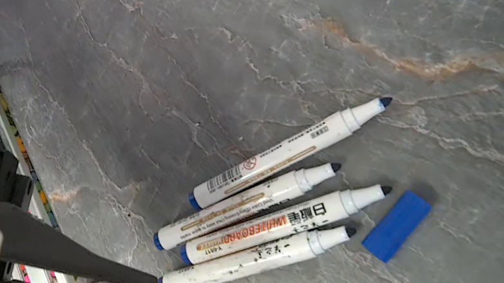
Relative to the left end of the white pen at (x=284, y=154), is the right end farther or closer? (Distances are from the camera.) closer
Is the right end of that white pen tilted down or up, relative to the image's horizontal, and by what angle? up by 28 degrees
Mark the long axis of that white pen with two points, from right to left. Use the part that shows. (x=390, y=98) and (x=192, y=203)
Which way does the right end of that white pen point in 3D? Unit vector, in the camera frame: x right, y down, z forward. [0.84, -0.47, -0.26]
